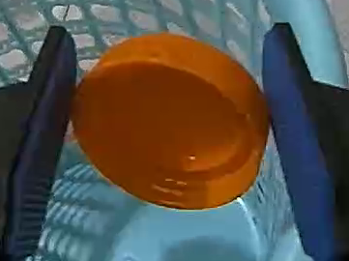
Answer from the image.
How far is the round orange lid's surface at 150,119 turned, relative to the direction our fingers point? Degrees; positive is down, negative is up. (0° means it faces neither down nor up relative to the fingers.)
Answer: 1
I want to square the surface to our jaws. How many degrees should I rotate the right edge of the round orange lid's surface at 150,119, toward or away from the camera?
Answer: turn it 9 degrees away from the camera
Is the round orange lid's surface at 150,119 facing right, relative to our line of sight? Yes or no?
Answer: no
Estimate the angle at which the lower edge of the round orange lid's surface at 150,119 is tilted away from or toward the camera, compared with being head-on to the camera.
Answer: 39 degrees away from the camera
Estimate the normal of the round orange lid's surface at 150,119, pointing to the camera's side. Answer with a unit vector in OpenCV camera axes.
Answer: (-0.15, 0.63, -0.76)
